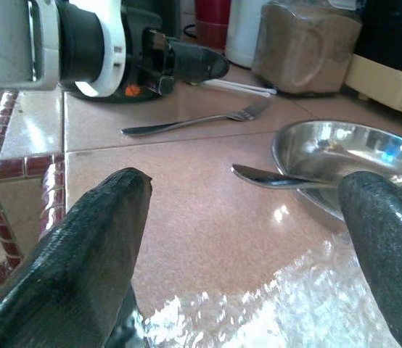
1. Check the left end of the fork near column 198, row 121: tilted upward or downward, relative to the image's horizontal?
downward
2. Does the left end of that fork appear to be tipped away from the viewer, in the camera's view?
no
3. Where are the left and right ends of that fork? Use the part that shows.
column 122, row 134 and column 270, row 109
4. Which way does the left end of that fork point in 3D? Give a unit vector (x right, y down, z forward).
[-0.87, 0.24, -0.43]
